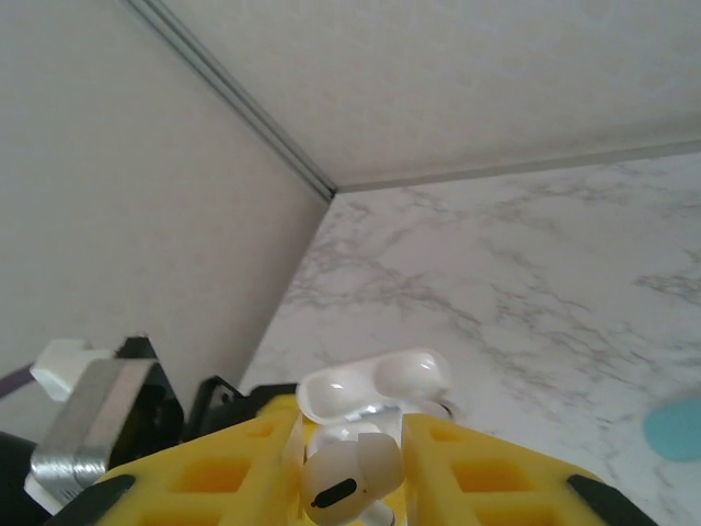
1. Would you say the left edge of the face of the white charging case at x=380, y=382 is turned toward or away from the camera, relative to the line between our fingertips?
away from the camera
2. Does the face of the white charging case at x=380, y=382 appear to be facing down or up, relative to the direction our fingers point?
up
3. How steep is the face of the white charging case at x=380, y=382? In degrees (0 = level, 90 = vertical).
41 degrees
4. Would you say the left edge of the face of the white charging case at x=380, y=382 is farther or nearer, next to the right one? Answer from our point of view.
farther
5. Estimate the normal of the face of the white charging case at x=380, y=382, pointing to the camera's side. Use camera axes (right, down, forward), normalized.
x=-0.26, y=-0.02, z=-0.96
